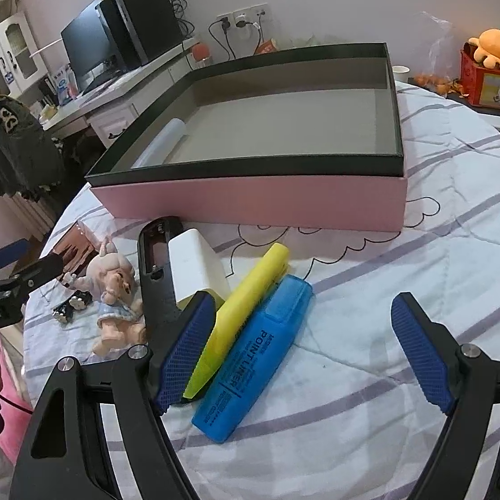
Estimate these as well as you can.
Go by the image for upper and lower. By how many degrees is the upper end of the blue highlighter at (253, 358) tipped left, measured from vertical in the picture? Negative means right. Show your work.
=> Ends: upper (299, 278); lower (205, 436)
Result: -31
